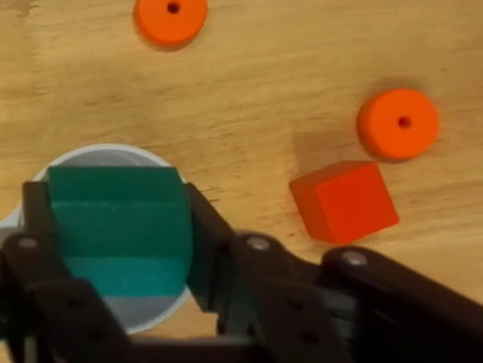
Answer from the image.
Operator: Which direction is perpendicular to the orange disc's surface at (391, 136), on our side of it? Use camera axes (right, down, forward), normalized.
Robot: [0.34, 0.05, -0.94]
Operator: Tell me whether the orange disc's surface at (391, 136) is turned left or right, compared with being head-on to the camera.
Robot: right
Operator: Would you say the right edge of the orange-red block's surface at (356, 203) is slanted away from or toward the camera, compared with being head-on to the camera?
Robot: away from the camera
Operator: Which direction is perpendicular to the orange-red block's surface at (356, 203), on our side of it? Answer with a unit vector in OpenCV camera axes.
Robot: [0.33, 0.06, -0.94]
